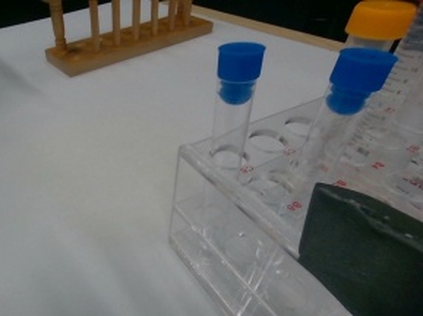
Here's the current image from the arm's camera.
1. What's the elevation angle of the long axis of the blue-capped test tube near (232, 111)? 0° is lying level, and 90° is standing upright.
85°.
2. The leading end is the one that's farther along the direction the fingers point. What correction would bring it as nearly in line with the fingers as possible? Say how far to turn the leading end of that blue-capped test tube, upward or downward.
Turn it up by 66°.
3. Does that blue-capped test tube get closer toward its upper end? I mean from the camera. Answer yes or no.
Yes.
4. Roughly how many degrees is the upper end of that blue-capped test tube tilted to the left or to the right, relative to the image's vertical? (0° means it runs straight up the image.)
Right by 7°.
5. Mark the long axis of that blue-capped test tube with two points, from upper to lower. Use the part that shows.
(240, 43) and (225, 175)
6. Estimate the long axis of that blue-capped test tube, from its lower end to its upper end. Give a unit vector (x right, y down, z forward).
(0.05, -0.77, -0.63)
